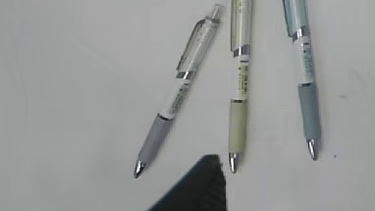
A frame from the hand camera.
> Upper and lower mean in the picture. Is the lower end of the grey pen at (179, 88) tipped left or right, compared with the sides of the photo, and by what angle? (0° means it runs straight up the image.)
25 deg left
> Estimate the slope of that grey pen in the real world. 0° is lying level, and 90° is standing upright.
0 deg
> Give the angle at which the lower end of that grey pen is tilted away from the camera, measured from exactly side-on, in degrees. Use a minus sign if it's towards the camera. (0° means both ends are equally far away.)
18
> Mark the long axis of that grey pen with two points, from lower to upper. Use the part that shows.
(137, 178) and (217, 4)
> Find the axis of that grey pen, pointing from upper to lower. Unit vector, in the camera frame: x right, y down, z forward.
[-0.38, 0.87, 0.32]
